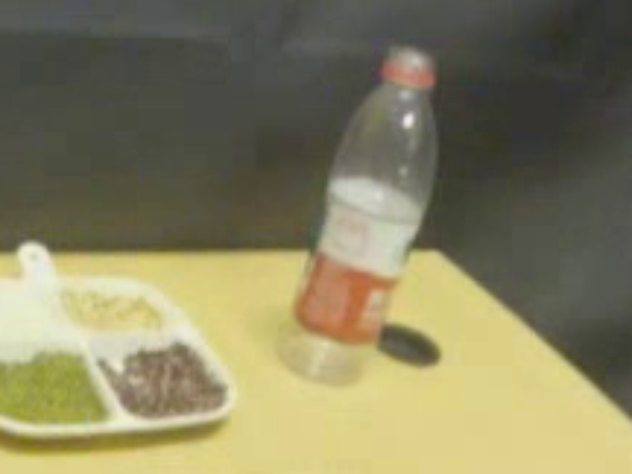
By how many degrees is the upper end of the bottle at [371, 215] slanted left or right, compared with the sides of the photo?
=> 17 degrees right
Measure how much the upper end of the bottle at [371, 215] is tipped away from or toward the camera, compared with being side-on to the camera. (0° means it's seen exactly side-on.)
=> 9 degrees toward the camera
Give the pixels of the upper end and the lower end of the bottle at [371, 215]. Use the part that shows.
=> [413, 48] and [314, 379]
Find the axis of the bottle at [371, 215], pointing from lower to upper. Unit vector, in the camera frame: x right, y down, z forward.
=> (0.28, -0.94, -0.19)
